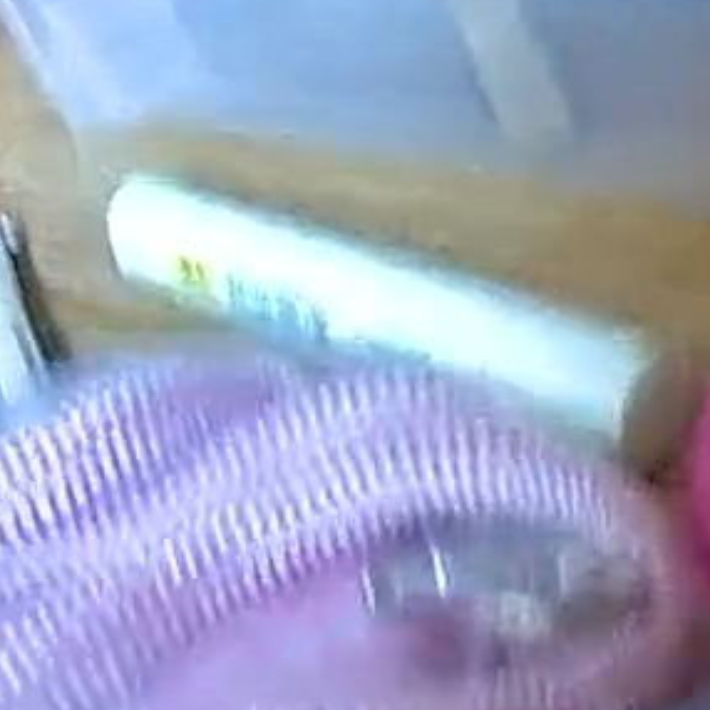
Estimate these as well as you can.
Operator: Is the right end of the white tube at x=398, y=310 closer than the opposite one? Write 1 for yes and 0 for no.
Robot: 1
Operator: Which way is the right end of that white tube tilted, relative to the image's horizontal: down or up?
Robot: down
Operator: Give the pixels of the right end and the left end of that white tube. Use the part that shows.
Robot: x=695, y=404 and x=105, y=213
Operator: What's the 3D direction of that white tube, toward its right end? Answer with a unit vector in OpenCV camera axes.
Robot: x=0.68, y=0.23, z=-0.69
